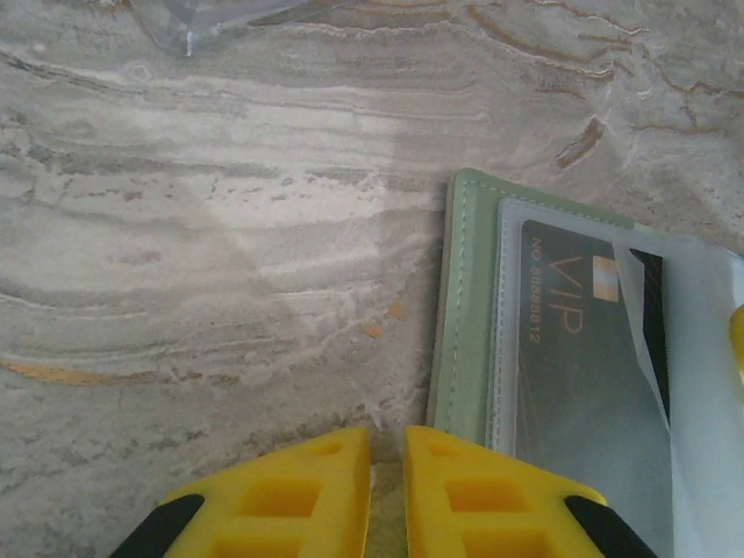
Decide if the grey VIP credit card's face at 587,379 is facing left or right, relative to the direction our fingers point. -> right
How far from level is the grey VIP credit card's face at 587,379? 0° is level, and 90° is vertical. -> 2 degrees
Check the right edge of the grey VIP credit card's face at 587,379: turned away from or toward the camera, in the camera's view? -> away from the camera
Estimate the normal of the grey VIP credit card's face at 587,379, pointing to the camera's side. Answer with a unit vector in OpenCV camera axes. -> [0.31, -0.20, -0.93]
